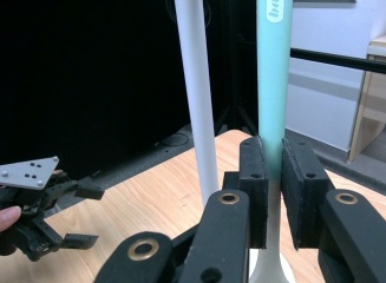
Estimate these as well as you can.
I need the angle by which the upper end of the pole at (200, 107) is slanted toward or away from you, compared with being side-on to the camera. toward by 28°
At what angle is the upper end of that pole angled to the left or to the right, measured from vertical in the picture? left by 6°
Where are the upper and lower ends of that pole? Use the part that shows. (188, 0) and (211, 204)
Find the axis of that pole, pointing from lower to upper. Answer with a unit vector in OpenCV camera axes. x=-0.11, y=-0.84, z=-0.52
